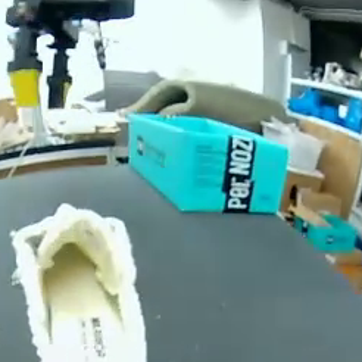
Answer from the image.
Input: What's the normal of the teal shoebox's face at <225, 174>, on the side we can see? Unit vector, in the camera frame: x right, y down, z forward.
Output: [0.38, 0.29, -0.88]
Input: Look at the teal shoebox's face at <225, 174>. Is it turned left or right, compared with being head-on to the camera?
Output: Right.
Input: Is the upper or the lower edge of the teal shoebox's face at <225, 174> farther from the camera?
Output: Lower.
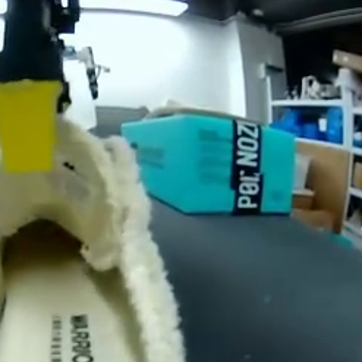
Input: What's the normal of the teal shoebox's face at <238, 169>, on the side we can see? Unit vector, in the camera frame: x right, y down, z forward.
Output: [0.43, 0.15, -0.89]
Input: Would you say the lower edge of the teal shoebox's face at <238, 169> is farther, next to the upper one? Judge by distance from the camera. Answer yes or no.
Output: Yes.
